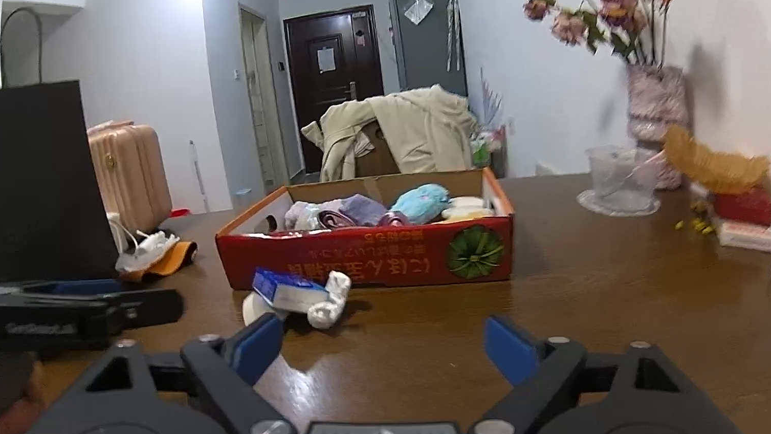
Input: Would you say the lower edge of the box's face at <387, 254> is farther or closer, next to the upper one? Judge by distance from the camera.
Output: farther
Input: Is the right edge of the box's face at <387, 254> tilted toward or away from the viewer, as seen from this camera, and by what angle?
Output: toward the viewer by 8 deg
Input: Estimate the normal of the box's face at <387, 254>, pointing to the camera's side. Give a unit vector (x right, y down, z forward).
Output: x=-0.13, y=0.37, z=-0.92
